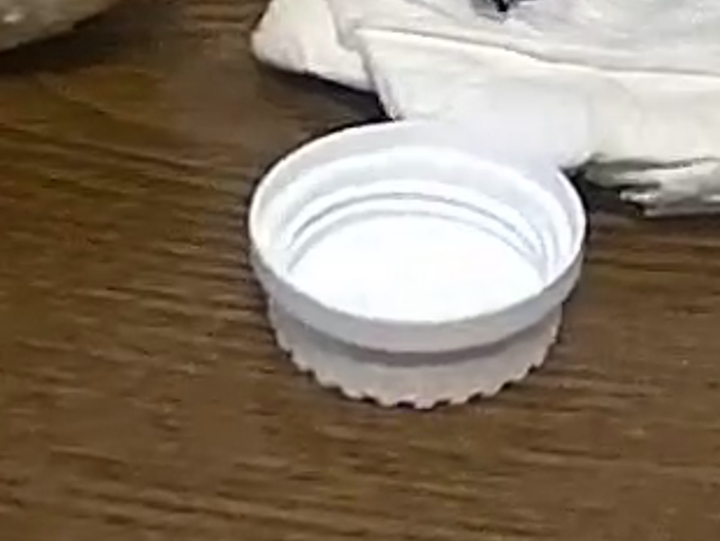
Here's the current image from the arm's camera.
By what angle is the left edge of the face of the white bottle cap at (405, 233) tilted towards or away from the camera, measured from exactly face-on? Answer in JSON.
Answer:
{"direction": "towards", "degrees": 1}
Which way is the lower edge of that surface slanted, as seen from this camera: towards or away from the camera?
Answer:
towards
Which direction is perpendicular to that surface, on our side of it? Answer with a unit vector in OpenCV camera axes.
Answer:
x=-0.01, y=-0.75, z=-0.66
